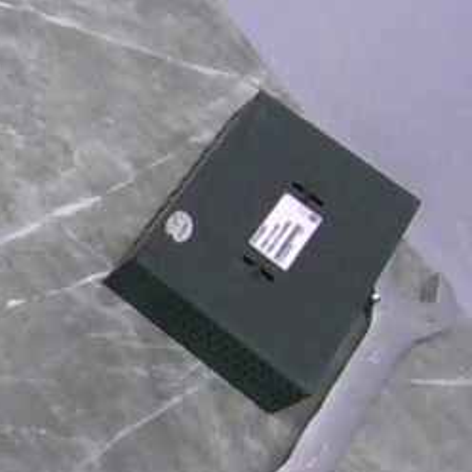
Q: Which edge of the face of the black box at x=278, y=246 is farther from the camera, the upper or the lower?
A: The upper edge.
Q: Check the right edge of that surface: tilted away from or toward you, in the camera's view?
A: Away from me.
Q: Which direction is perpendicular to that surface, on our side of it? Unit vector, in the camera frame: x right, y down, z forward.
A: [0.59, -0.49, -0.64]
